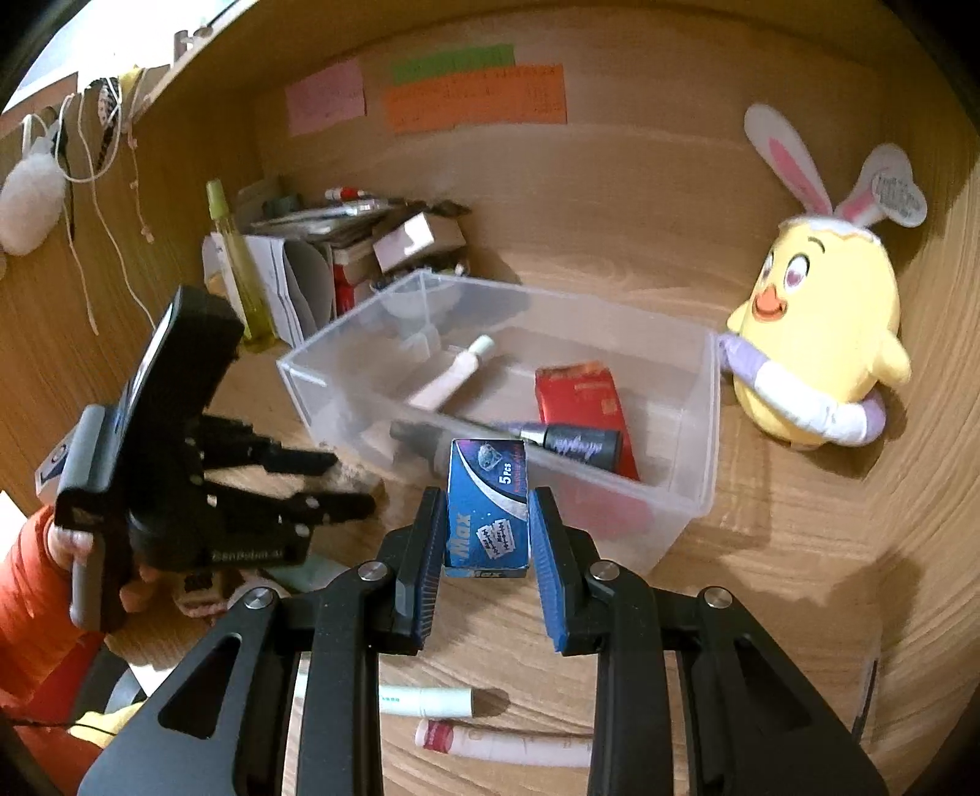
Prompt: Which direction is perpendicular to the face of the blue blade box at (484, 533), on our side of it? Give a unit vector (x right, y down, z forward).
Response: x=0.01, y=-0.51, z=-0.86

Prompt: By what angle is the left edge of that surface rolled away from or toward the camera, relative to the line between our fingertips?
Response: 1 degree away

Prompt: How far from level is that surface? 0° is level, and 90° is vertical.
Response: 20 degrees

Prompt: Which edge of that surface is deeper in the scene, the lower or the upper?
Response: upper

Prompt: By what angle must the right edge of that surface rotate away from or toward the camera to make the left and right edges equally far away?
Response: 0 degrees

